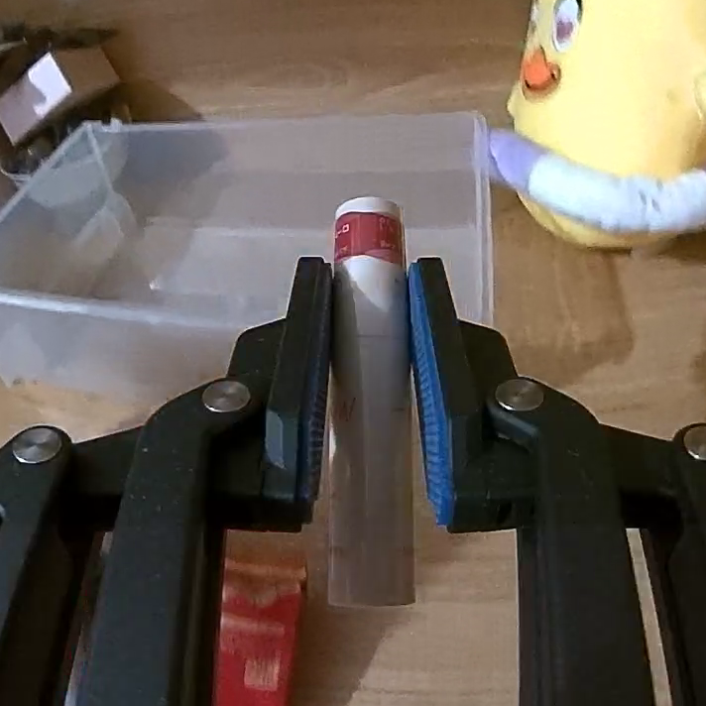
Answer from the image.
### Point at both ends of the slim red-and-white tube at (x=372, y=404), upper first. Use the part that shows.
(x=372, y=196) and (x=372, y=608)

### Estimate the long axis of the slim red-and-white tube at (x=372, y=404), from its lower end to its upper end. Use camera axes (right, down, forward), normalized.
[0.02, -0.95, 0.31]

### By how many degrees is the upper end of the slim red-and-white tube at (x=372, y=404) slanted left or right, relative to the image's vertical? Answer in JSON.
{"direction": "none", "degrees": 0}

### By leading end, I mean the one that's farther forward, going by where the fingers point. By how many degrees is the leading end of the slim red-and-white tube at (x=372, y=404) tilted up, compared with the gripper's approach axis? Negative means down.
36

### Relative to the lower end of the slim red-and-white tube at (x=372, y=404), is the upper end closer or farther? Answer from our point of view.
Farther

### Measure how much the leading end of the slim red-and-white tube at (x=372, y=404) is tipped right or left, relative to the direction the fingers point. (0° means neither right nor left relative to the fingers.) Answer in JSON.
{"direction": "right", "degrees": 1}

